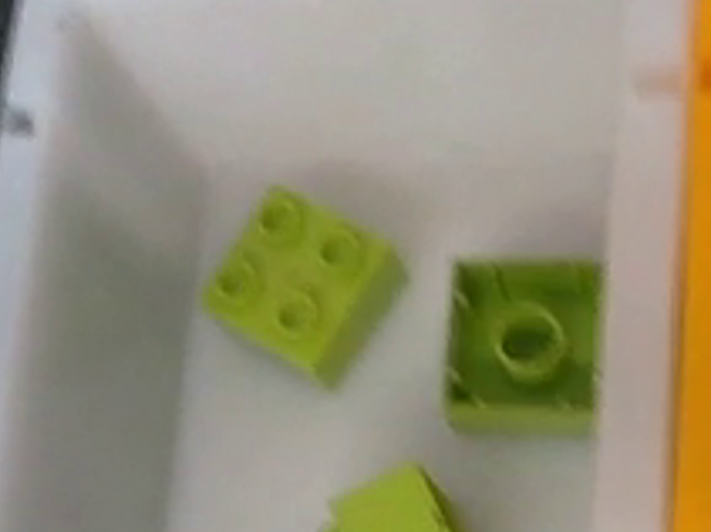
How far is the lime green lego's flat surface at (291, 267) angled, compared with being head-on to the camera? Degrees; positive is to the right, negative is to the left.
-16

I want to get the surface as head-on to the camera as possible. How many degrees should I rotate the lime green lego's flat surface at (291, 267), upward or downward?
turn it downward by 20°

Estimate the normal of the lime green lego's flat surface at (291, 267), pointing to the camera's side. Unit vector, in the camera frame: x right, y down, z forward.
[-0.21, -0.34, -0.92]

